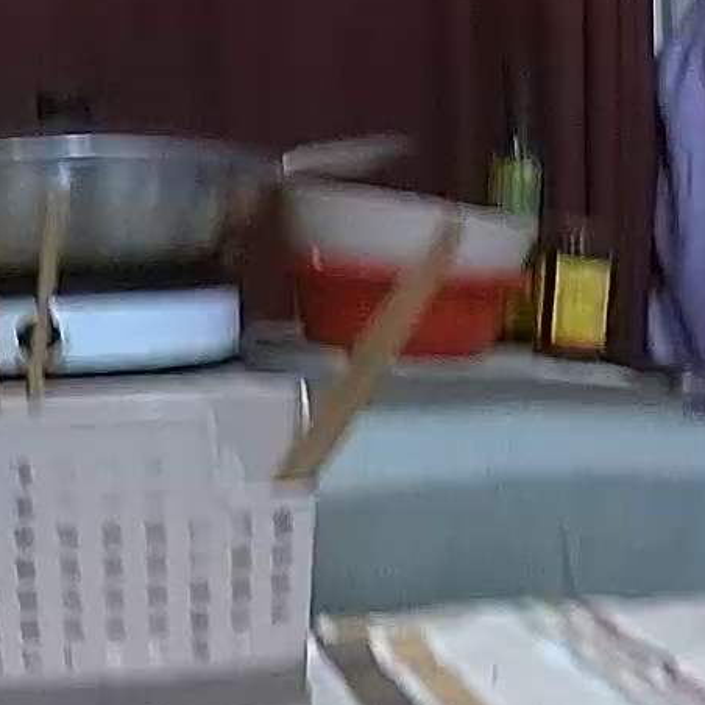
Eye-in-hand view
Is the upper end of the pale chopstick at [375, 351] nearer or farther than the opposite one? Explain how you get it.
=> Ends: upper [462, 218]; lower [289, 486]
Axis, lower to upper (right, down, forward): [0.49, -0.79, -0.36]
Result: nearer
